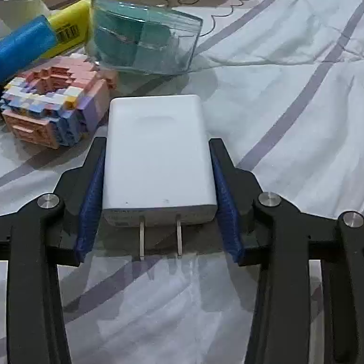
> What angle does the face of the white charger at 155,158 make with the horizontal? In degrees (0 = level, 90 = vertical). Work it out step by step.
Normal (right, down, forward): x=0.03, y=-0.43, z=-0.90
Up: x=-0.01, y=-0.43, z=-0.90
Result: 2 degrees.
